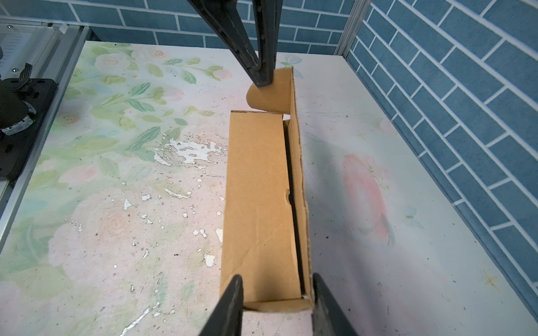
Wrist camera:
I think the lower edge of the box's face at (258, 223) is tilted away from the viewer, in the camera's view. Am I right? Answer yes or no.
No

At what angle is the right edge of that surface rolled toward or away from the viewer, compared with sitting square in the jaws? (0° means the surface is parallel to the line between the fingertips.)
Away by 1 degree

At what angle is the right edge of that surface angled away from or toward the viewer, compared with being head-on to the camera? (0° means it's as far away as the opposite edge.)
Toward by 3 degrees

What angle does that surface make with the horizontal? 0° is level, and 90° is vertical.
11 degrees

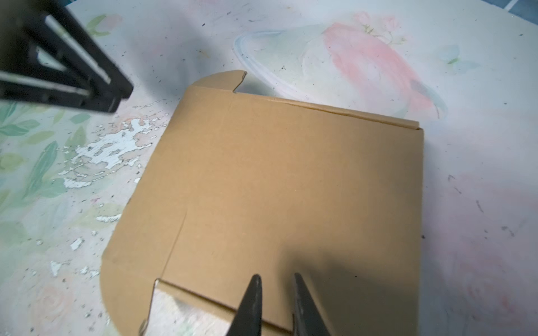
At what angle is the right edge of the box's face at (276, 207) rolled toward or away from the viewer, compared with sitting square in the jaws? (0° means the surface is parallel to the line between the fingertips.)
Toward by 6 degrees

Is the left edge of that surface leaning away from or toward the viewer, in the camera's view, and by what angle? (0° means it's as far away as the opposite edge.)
Away by 5 degrees

